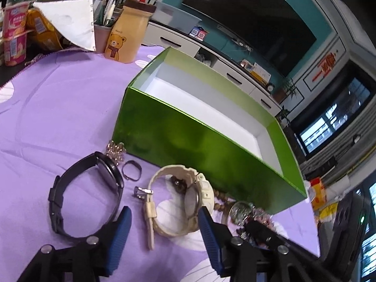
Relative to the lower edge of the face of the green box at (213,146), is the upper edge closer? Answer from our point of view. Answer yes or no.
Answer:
yes
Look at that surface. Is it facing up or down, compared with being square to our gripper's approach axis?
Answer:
down
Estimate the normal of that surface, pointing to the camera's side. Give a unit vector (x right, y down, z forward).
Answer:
[-0.09, 0.66, -0.75]
